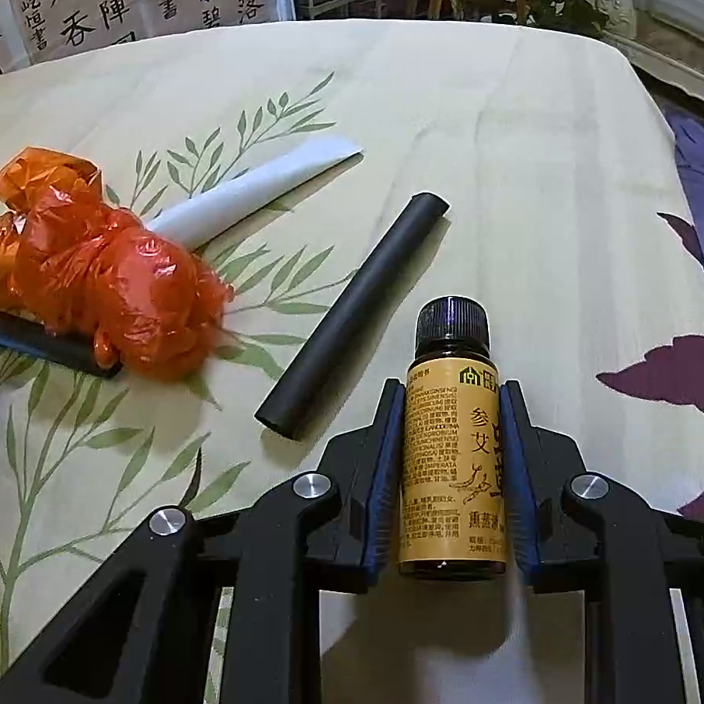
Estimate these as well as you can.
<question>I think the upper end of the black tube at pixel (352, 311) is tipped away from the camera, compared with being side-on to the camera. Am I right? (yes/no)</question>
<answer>yes</answer>
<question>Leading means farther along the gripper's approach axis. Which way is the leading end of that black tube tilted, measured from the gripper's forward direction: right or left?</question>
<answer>right</answer>
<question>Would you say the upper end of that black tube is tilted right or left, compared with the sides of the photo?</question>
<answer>right</answer>
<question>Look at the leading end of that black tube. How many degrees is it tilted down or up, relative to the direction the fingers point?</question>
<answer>36 degrees up</answer>
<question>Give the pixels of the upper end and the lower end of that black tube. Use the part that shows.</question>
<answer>(435, 194) and (272, 430)</answer>
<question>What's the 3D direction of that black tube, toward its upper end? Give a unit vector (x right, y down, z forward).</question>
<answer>(0.51, -0.78, 0.37)</answer>
